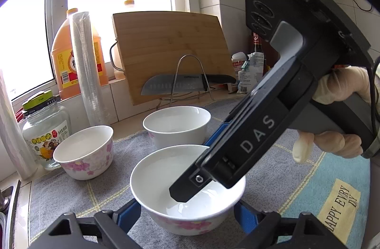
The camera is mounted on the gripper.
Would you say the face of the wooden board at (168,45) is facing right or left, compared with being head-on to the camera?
Right
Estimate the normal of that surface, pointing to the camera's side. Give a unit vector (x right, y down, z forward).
x=0.56, y=-0.03, z=-0.83
